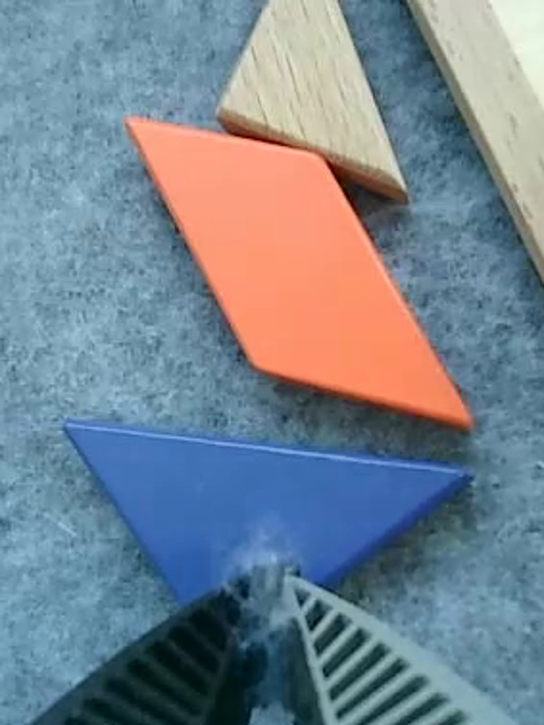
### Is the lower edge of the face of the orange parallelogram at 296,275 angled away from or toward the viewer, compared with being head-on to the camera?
Toward.

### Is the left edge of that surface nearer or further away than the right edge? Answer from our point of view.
Further away.

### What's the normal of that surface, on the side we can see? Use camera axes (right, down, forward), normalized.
x=-0.24, y=-0.19, z=-0.95

